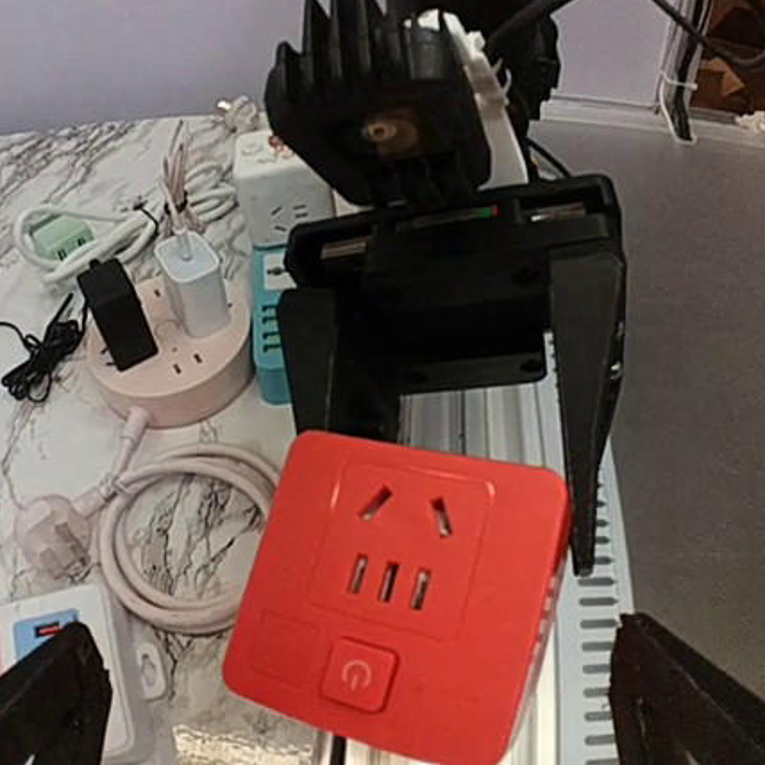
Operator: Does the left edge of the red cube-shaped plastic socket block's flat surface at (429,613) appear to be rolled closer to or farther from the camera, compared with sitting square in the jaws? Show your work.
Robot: Normal (right, down, forward): x=-0.31, y=-0.43, z=-0.85
Line between the fingertips: x=1.00, y=-0.02, z=0.04
Result: Farther from the camera
